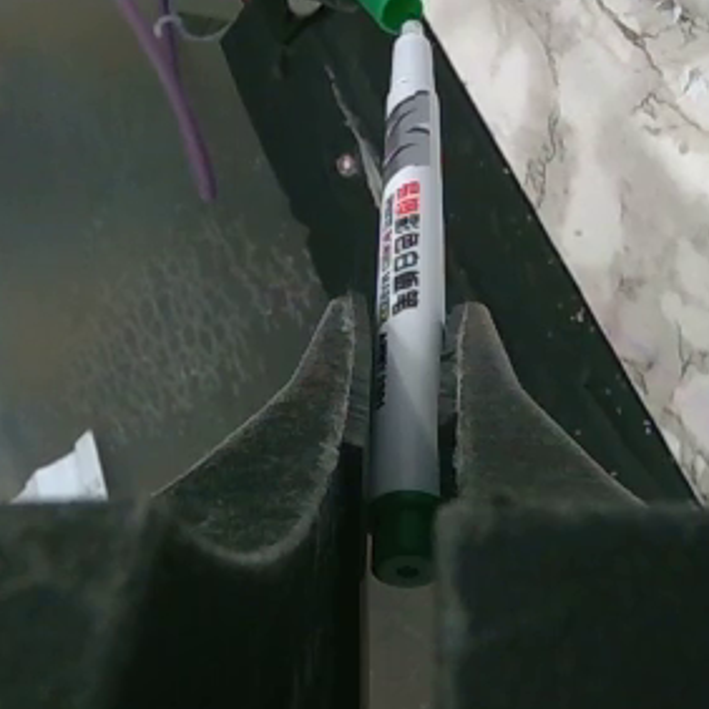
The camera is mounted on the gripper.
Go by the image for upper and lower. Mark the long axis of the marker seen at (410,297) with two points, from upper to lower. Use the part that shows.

(416,23) and (404,587)

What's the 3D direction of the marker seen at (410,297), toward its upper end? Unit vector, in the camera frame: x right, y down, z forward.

[0.05, -0.69, 0.72]

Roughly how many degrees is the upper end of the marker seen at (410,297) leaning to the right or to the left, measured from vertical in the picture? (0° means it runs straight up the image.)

Right by 1 deg

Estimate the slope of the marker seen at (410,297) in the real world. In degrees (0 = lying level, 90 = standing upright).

33 deg

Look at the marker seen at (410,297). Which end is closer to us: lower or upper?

Lower

